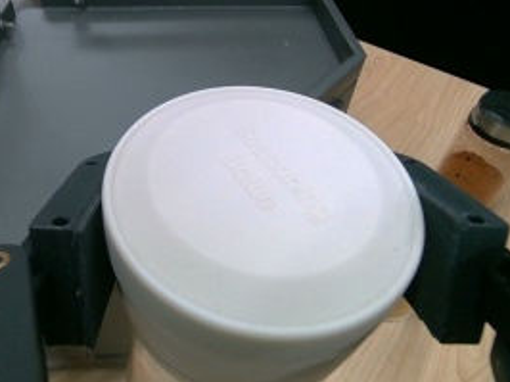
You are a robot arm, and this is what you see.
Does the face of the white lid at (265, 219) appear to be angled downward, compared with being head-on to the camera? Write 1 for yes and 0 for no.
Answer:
0
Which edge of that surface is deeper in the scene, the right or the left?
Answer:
The right edge.
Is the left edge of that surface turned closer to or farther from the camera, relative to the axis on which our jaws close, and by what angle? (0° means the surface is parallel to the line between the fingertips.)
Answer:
3° closer to the camera.
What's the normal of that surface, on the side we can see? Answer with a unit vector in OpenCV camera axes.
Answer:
[0.15, -0.63, -0.76]
